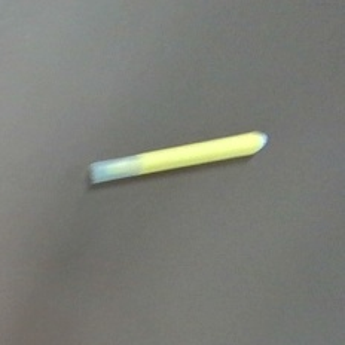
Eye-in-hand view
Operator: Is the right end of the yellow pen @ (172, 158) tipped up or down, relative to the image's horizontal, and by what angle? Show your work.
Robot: Ends: right (267, 141); left (89, 174)
Result: 11 degrees up
